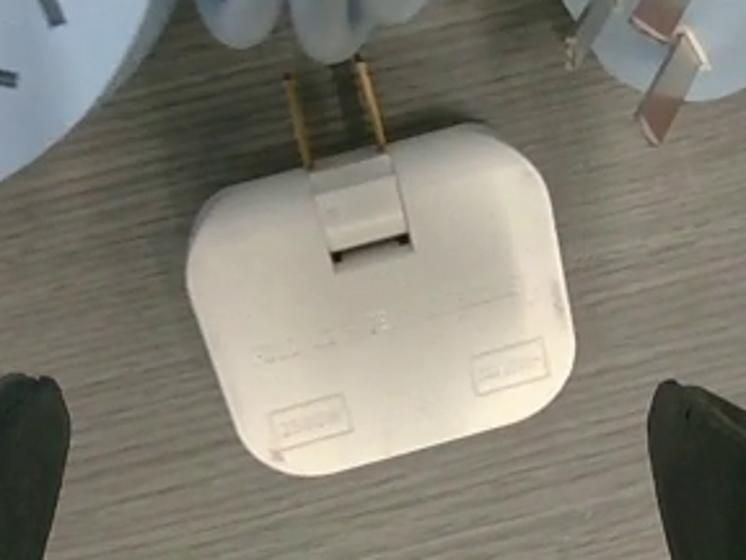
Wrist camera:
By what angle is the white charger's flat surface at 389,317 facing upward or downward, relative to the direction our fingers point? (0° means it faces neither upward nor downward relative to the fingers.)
upward by 29 degrees
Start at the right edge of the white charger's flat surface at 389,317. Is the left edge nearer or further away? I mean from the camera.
nearer
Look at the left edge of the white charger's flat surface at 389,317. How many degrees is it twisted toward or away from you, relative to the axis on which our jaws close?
toward me by 6 degrees
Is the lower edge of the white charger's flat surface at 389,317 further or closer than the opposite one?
further
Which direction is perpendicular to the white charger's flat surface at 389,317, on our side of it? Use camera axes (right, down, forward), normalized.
[0.12, 0.36, -0.92]
